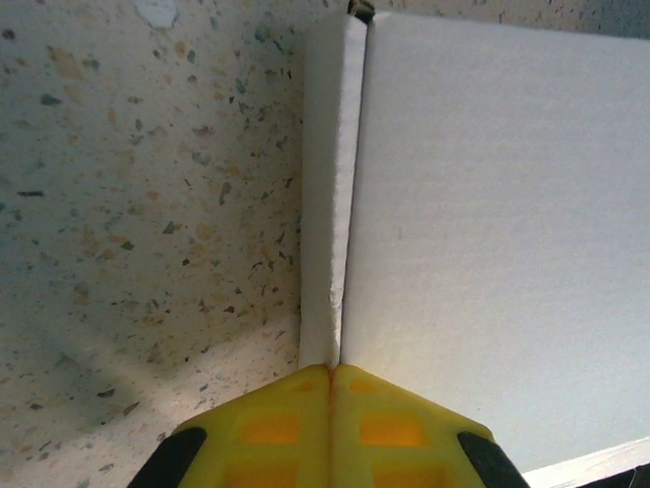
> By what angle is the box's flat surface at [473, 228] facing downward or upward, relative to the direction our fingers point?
4° upward
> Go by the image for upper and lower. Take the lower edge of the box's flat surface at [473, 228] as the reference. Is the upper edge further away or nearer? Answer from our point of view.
Nearer
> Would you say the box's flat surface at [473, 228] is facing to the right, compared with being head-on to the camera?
Yes
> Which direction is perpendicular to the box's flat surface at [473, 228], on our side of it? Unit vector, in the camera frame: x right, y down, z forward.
(0.45, 0.35, -0.82)
